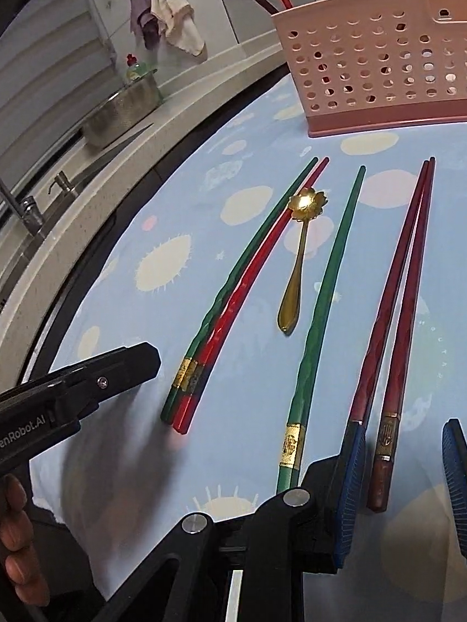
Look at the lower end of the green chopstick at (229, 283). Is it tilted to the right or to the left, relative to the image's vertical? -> Left
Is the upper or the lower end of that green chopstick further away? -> Upper
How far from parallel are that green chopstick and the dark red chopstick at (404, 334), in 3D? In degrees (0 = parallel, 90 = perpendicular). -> 6°
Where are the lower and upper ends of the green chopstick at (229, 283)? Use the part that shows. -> (163, 421) and (317, 158)
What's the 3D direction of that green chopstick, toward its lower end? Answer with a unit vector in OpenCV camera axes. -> (-0.45, 0.81, -0.37)
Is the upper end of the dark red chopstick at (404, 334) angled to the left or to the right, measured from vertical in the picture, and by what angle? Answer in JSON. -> {"direction": "right", "degrees": 9}
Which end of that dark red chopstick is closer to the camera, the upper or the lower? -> Lower
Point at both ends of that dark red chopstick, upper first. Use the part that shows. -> (432, 157) and (375, 512)
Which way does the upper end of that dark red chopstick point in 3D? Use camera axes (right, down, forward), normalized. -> (0.37, -0.82, 0.44)
